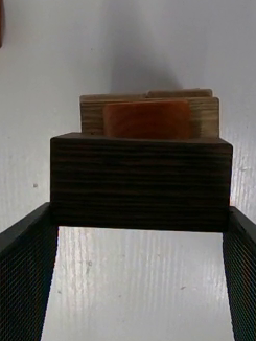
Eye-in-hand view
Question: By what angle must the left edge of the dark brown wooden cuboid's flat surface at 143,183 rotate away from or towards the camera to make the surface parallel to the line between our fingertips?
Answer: 0°

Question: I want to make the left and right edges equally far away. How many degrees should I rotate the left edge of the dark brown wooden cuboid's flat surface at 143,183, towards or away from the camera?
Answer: turn it towards the camera by 3°

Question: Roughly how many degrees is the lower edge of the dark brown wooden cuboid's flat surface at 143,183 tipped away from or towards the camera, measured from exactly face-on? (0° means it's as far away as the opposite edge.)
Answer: away from the camera by 14°

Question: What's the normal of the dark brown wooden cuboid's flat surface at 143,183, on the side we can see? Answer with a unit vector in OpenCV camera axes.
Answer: x=-0.08, y=0.21, z=-0.98

